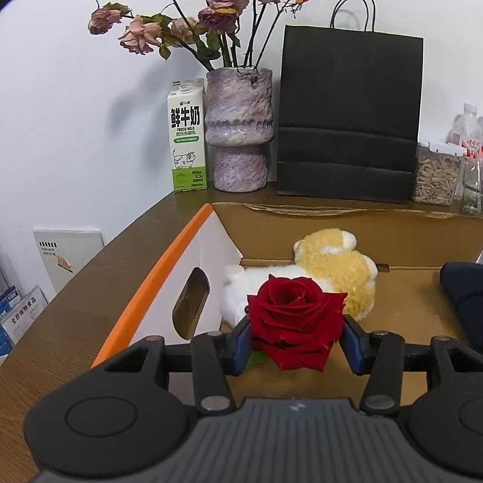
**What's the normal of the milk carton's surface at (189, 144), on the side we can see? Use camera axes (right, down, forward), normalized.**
[0.01, 0.44, -0.90]

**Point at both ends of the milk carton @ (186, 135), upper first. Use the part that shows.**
(182, 80) and (192, 191)

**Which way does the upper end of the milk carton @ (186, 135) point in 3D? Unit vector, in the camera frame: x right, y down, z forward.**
[-0.11, -0.90, -0.43]

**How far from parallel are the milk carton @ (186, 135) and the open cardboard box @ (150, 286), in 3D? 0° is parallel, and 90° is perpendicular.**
89°

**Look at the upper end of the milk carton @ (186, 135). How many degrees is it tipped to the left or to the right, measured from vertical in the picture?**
Left by 5°

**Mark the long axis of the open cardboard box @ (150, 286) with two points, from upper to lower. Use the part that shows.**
(210, 204) and (99, 372)

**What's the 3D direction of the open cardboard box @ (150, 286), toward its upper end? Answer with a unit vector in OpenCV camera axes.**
[0.18, -0.46, 0.87]

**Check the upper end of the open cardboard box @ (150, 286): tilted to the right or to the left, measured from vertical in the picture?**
Right

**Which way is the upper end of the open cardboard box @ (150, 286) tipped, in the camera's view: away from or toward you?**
Away

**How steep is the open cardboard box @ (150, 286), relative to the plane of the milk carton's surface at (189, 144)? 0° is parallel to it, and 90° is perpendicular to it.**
79°

